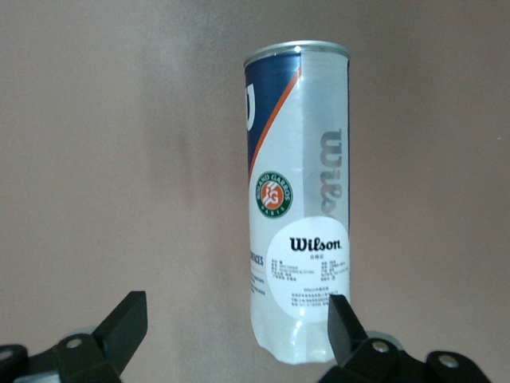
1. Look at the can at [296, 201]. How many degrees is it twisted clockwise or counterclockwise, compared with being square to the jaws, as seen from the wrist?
CW by 3 degrees
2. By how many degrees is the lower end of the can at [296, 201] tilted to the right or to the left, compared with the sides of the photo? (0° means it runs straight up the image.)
Left by 2 degrees
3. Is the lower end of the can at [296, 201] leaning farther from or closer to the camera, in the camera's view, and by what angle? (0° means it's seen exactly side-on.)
Farther by 8 degrees
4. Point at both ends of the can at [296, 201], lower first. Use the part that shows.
[290, 363] and [303, 40]
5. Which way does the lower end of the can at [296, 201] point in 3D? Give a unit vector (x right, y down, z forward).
x=-0.03, y=1.00, z=0.08
